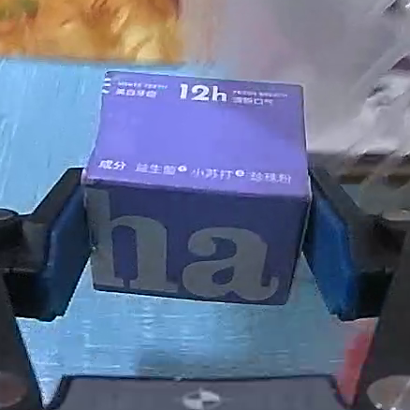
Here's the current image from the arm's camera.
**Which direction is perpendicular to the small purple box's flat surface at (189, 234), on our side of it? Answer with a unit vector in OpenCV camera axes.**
x=-0.05, y=0.65, z=-0.76

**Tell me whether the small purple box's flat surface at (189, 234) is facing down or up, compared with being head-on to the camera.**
down

